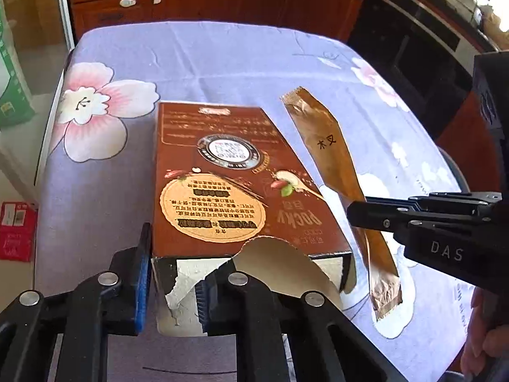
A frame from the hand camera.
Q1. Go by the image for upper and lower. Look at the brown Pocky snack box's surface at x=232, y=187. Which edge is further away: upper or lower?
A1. upper

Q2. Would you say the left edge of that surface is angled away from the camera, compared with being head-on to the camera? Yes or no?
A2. no

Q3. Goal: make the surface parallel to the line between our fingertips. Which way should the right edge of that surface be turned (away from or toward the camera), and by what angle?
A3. turn it 3 degrees toward the camera

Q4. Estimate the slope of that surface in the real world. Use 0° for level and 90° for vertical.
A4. 15 degrees

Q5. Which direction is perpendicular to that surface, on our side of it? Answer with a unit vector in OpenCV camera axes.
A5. x=0.27, y=-0.73, z=-0.63

